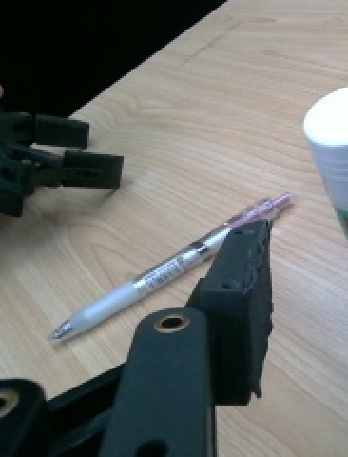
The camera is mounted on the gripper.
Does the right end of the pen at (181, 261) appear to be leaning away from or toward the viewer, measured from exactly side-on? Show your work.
Ends: right (289, 192); left (52, 343)
Axis, left to right (right, down, forward): x=0.82, y=-0.54, z=-0.17
Result: Toward
